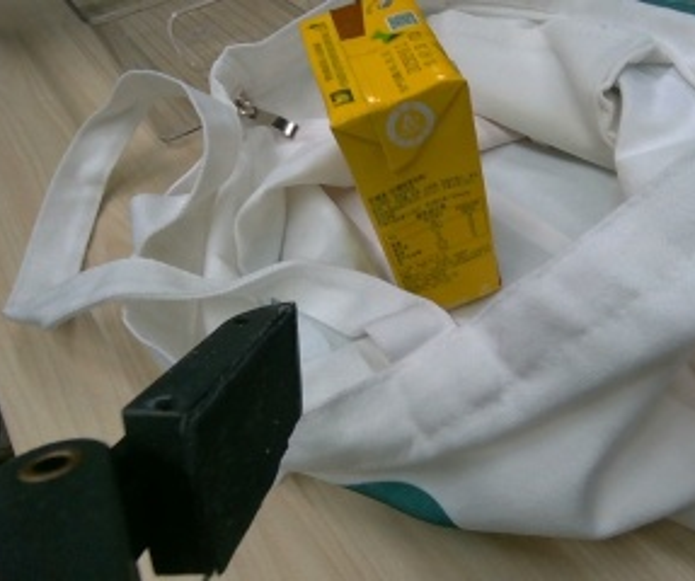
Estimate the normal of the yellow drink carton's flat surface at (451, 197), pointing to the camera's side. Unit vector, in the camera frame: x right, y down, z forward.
[0.22, 0.71, -0.67]
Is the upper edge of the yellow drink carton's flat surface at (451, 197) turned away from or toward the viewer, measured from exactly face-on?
Toward.
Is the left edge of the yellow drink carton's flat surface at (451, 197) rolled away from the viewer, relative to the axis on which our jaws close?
No.
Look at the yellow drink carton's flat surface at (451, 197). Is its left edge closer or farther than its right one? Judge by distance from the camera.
Closer.
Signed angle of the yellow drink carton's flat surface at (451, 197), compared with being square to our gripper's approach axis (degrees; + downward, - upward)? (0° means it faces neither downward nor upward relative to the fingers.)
31
